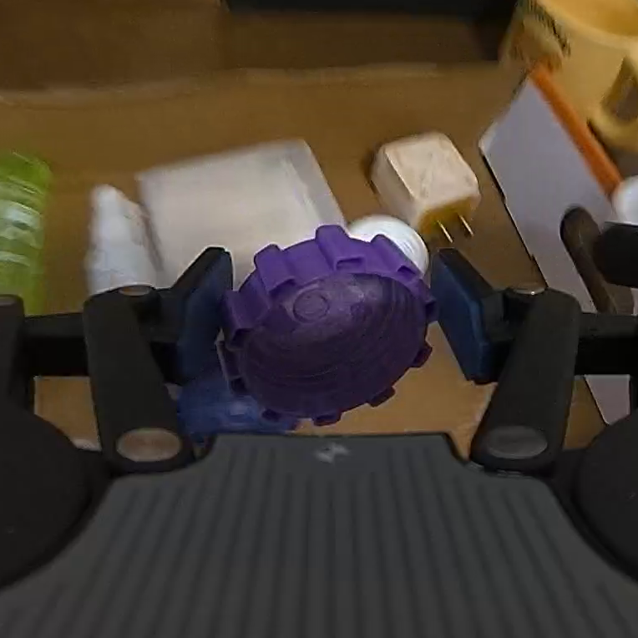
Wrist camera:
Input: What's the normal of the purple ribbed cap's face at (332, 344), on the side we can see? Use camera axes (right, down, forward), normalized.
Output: [0.19, 0.60, -0.77]
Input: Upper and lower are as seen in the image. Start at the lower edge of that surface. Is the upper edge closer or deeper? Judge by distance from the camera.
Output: Closer
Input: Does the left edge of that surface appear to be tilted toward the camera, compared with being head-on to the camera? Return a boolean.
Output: True
